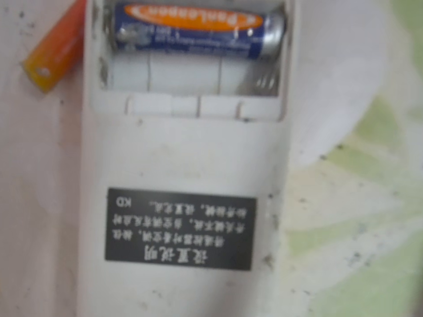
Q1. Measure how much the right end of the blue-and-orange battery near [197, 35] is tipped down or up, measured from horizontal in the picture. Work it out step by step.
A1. Ends: right [283, 40]; left [112, 30]
Result: Down by 3°

